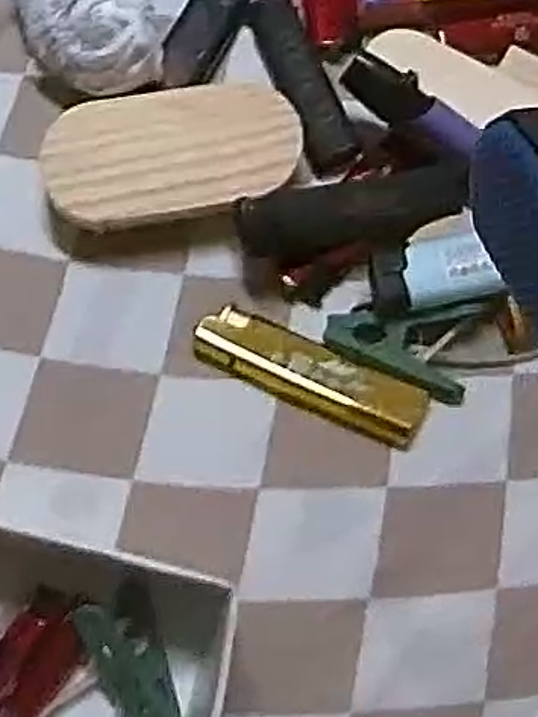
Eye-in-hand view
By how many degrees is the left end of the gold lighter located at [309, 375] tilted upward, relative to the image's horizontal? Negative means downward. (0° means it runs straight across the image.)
25
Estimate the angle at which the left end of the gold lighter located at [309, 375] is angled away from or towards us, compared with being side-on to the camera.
Away by 4°.
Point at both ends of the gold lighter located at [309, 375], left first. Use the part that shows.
[199, 321] and [421, 425]
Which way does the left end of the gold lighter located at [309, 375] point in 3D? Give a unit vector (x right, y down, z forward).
x=-0.88, y=-0.46, z=0.12
